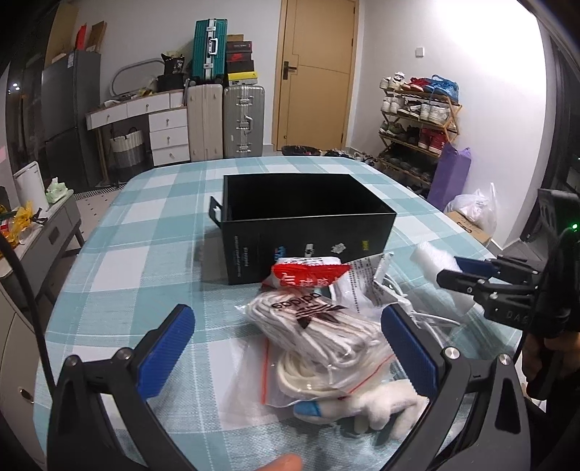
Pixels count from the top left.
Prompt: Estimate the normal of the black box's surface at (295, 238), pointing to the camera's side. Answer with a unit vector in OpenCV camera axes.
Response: (0.22, 0.56, -0.80)

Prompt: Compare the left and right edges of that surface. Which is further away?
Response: Right.

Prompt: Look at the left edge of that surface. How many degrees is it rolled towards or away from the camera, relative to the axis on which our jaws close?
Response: Towards by 12 degrees.

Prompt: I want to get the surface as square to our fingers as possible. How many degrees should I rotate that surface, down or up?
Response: Turn it up by 21 degrees.

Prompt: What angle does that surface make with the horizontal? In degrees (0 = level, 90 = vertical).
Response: 89 degrees.

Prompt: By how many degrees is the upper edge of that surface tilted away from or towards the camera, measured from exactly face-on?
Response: Towards by 36 degrees.

